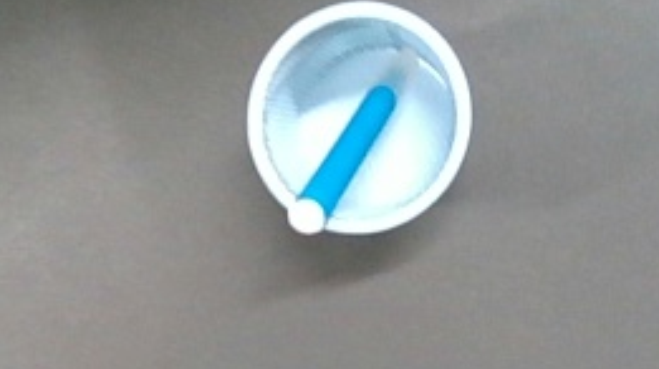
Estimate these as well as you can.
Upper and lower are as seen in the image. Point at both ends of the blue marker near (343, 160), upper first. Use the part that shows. (391, 86) and (298, 231)
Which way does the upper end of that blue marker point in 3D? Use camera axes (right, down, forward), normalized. (0.37, -0.58, 0.72)
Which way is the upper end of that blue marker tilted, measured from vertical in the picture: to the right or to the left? Right.
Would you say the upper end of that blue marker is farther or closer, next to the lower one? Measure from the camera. Farther.
